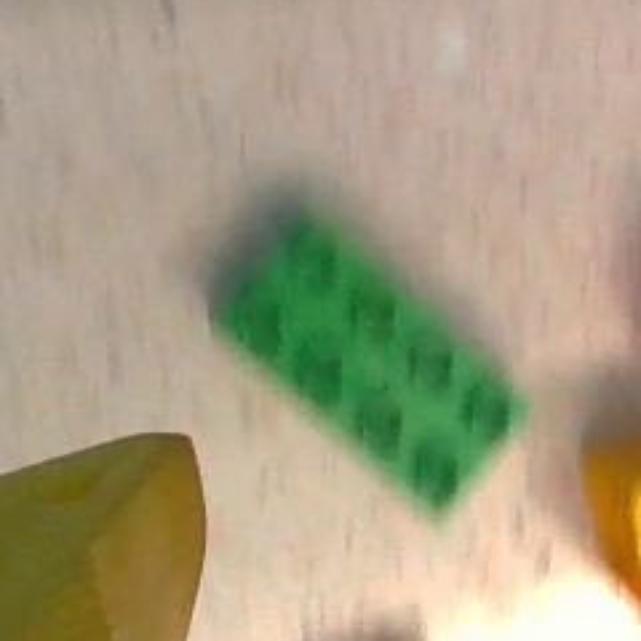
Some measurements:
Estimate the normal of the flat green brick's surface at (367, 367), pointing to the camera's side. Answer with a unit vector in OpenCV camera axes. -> [0.10, 0.16, -0.98]
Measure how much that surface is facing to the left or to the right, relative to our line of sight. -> Right by 9 deg.
